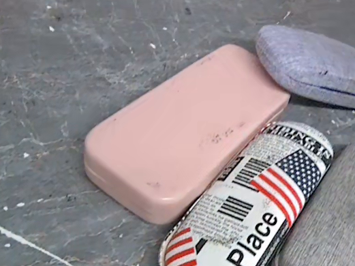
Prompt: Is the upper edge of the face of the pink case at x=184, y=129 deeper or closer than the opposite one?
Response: Deeper.

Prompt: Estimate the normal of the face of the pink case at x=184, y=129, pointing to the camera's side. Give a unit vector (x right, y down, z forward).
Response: x=0.18, y=-0.65, z=-0.73

